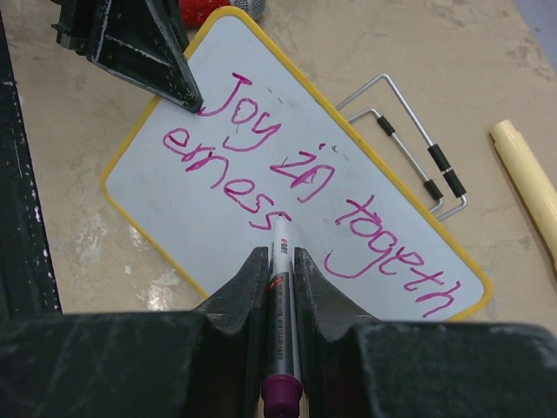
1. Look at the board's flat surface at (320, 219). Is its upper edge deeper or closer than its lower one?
Closer.
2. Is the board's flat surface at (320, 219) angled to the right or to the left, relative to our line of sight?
To the left.
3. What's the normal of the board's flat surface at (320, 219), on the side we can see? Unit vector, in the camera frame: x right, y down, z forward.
(-0.25, 0.29, -0.92)
